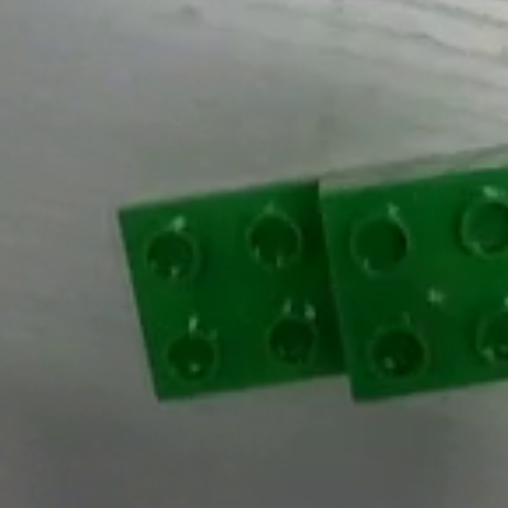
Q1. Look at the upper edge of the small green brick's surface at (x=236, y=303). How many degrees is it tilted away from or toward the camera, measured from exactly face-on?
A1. 13° toward

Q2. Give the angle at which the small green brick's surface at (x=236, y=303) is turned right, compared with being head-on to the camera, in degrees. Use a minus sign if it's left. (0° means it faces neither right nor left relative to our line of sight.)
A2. -8

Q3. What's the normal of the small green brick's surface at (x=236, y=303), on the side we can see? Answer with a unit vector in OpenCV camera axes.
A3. [-0.12, 0.18, -0.98]

